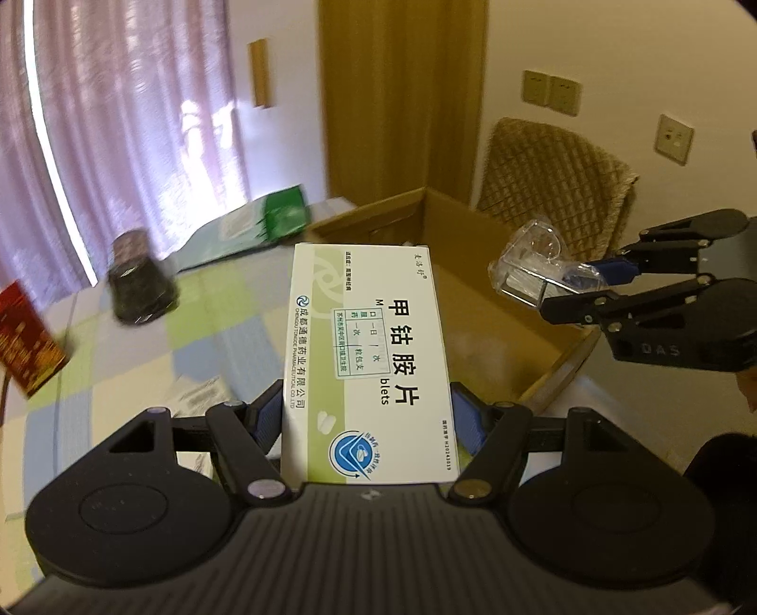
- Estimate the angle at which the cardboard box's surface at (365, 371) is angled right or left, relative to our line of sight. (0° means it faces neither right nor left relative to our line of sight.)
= 5° right
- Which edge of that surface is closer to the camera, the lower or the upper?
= lower
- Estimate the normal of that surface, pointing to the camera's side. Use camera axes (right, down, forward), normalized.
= [0.10, -0.52, -0.85]
